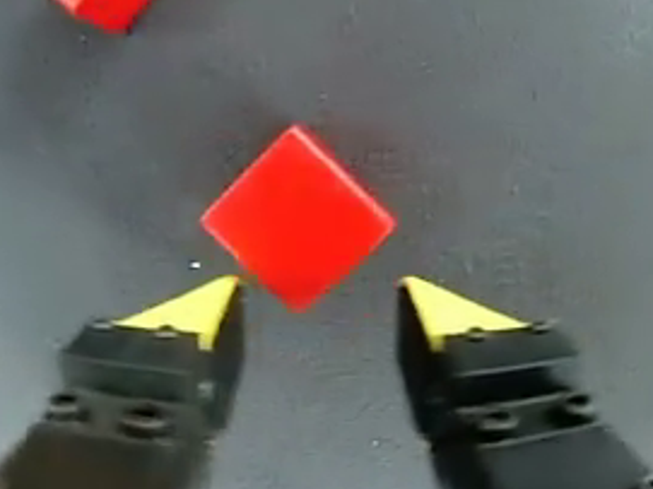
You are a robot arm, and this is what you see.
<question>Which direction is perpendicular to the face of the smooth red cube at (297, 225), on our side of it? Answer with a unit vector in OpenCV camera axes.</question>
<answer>(-0.02, 0.29, -0.96)</answer>
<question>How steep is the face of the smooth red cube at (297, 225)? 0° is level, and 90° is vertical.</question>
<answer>3°.</answer>
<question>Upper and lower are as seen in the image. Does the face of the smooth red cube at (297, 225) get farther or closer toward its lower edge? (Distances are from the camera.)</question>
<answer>Farther.</answer>
